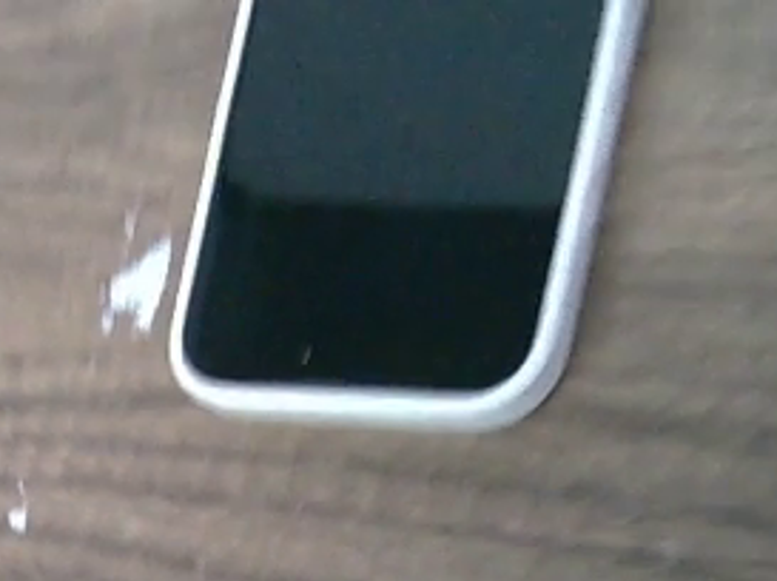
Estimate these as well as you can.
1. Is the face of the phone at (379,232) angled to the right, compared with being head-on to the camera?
no
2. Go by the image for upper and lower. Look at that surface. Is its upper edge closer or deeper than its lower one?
deeper
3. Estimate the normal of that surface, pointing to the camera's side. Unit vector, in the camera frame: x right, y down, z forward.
[-0.33, -0.39, -0.86]
